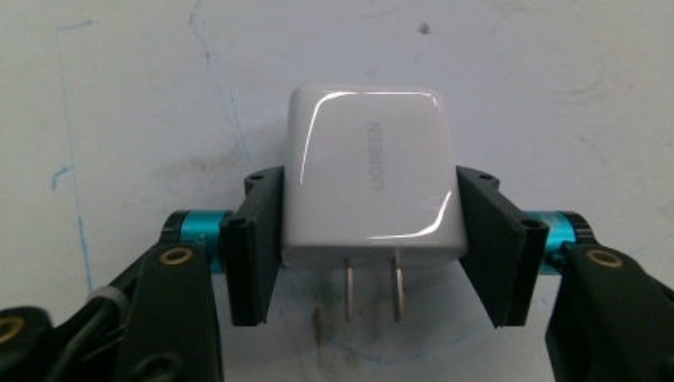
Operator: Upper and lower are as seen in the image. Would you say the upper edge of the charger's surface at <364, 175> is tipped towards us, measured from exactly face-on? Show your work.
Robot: Normal (right, down, forward): (0.05, -0.37, -0.93)
Result: no
